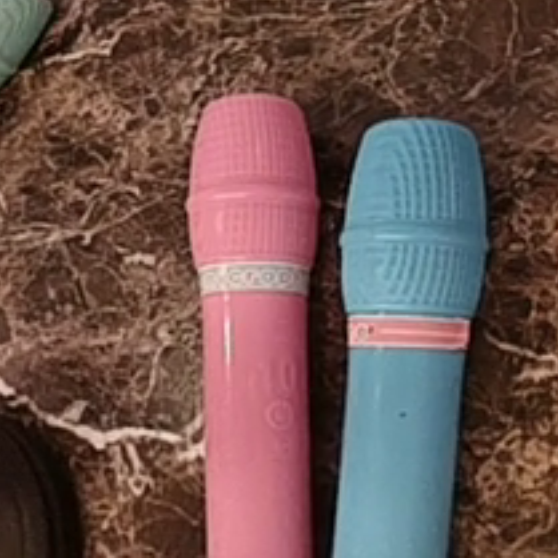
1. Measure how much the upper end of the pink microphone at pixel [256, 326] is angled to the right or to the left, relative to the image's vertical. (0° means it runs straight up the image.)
left by 1°
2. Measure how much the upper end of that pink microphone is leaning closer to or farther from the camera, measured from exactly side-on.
farther by 6°
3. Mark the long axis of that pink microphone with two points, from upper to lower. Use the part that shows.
[253, 94] and [262, 557]
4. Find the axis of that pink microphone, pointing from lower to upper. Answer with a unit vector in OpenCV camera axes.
[-0.02, -0.99, 0.15]
